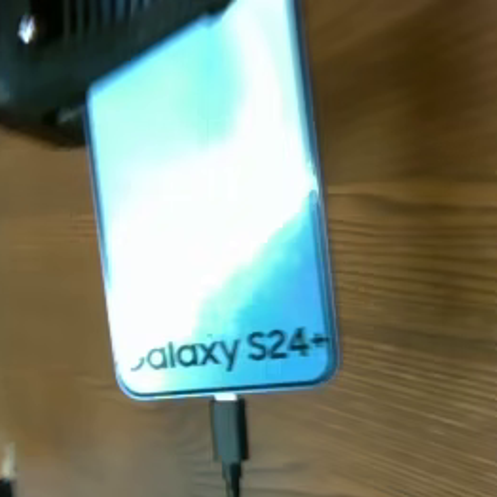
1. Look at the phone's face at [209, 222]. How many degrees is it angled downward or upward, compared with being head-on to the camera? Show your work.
Normal (right, down, forward): [-0.35, -0.03, -0.94]
Result: 4 degrees upward
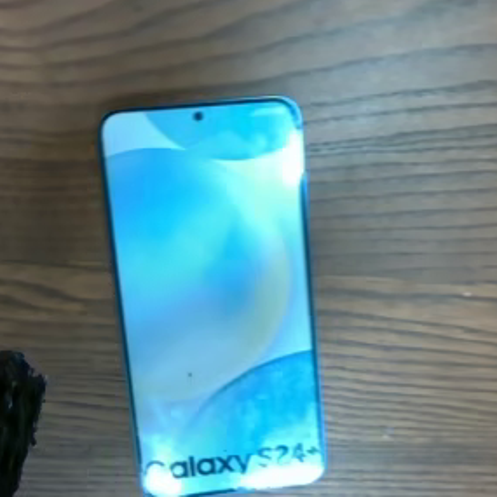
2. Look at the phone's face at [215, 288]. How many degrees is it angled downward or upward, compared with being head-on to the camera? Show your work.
Normal (right, down, forward): [-0.01, 0.21, -0.98]
Result: 16 degrees downward
